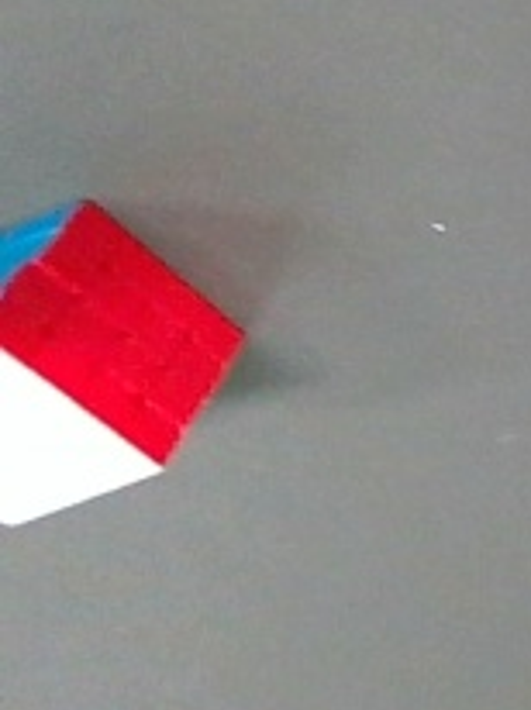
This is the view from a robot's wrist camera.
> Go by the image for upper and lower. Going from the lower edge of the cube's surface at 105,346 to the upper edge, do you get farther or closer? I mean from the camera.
Farther.
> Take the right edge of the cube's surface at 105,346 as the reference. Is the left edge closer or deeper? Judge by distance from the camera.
Closer.
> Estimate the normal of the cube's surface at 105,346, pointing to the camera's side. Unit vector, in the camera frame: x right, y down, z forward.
(0.64, -0.32, -0.70)
